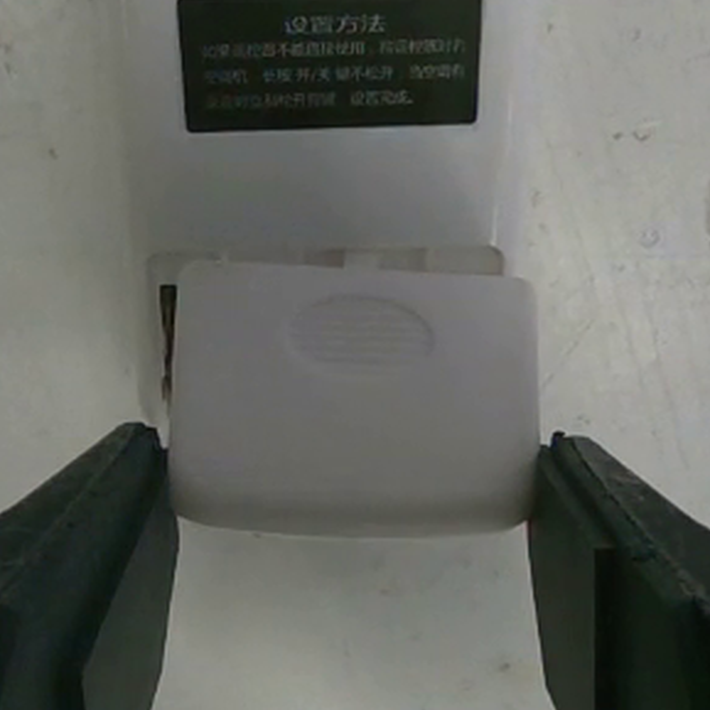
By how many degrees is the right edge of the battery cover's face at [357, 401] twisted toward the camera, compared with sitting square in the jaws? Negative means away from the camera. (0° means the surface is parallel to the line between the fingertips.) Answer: -4
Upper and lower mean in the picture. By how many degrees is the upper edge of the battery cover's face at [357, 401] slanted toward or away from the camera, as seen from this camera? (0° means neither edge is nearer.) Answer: 8 degrees away
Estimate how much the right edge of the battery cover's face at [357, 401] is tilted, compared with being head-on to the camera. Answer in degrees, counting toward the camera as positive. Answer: -4
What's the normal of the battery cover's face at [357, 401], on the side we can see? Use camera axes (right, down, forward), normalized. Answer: x=0.06, y=-0.18, z=-0.98
